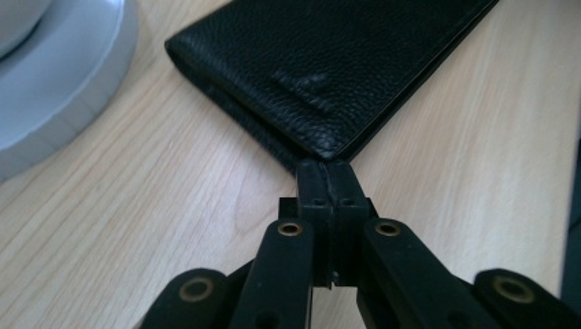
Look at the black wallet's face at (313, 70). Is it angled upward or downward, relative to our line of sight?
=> up
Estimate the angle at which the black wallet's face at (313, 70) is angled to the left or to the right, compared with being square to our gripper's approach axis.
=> right by 9 degrees
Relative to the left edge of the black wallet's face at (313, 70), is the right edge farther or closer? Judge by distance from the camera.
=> farther
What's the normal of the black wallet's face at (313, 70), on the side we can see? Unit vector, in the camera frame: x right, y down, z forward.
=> [0.12, -0.38, -0.92]
